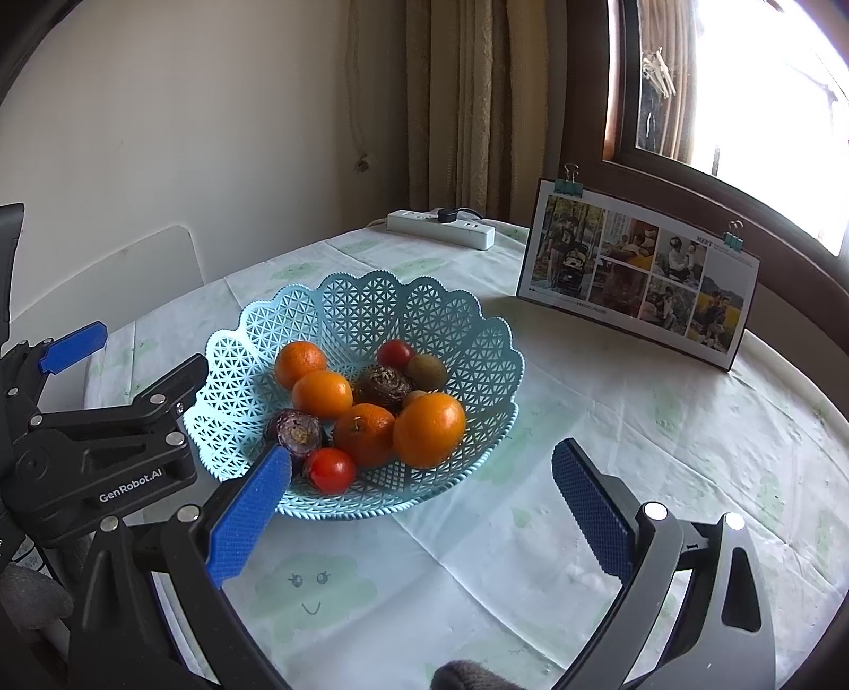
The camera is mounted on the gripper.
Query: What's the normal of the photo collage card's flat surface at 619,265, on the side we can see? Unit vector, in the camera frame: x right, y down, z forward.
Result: (-0.44, 0.26, -0.86)
